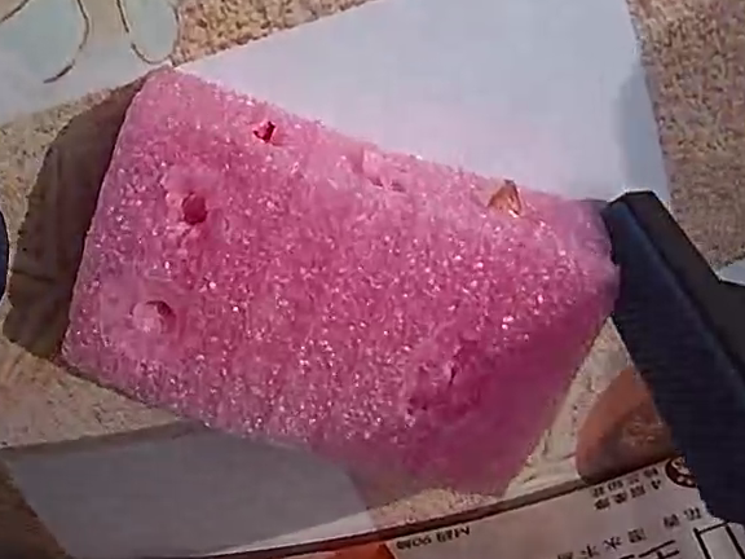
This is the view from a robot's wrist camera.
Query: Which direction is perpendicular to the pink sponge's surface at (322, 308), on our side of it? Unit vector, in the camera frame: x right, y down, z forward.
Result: x=0.05, y=0.34, z=-0.94
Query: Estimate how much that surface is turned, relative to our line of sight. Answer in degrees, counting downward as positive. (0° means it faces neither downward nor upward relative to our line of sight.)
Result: 22
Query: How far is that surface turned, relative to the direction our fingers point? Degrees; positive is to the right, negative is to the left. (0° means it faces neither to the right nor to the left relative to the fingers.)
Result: -3
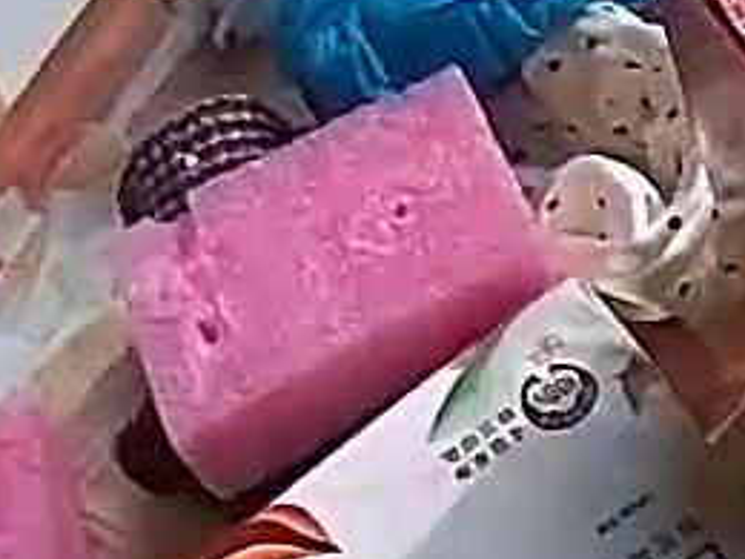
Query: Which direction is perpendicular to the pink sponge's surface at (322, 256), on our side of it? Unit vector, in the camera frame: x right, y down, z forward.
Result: x=-0.25, y=-0.55, z=-0.79
